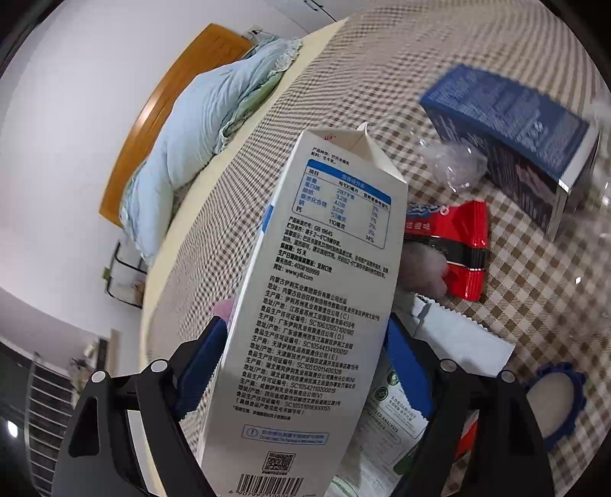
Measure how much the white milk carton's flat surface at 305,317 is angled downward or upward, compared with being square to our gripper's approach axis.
Upward by 27 deg.

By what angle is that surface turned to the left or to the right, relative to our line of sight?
To the right by 16 deg.

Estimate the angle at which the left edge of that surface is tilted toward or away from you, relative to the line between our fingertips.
Toward me by 15 deg.

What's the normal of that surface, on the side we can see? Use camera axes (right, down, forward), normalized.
x=0.28, y=-0.23, z=-0.93

